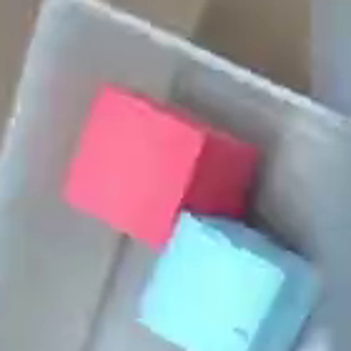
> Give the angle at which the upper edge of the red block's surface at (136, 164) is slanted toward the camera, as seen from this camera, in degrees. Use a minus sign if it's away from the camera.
-5
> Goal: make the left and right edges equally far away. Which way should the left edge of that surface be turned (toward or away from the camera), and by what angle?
turn it 31 deg toward the camera
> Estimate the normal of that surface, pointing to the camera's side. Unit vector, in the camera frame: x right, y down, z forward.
(-0.48, -0.07, -0.87)
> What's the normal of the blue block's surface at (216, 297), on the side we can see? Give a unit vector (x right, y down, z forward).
(-0.46, -0.09, -0.88)
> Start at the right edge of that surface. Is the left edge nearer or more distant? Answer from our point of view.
more distant
